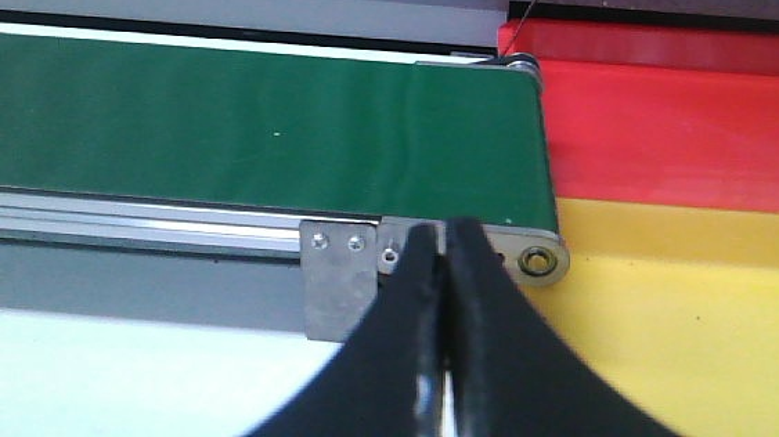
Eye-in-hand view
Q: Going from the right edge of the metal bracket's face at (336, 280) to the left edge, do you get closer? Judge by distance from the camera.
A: no
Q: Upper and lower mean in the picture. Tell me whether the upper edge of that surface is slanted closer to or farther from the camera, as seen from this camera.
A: closer to the camera
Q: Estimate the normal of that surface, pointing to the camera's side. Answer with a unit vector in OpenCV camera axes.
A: x=-0.11, y=0.61, z=-0.78
